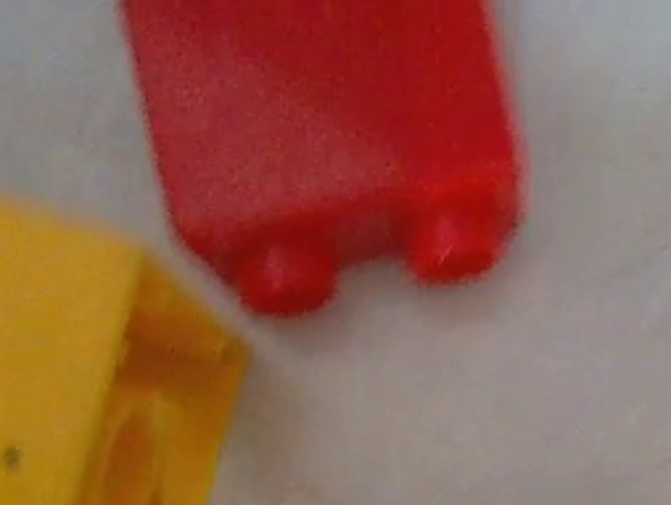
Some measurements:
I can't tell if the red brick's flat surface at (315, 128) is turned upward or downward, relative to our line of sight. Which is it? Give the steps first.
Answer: Normal (right, down, forward): (-0.16, -0.29, -0.94)
Result: up
